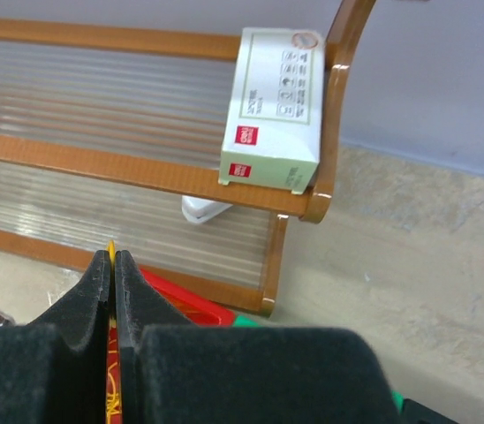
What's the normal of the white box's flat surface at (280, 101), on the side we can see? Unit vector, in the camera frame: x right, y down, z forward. (0.13, -0.45, -0.88)
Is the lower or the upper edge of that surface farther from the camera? the upper edge
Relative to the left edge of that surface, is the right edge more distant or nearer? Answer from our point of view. more distant
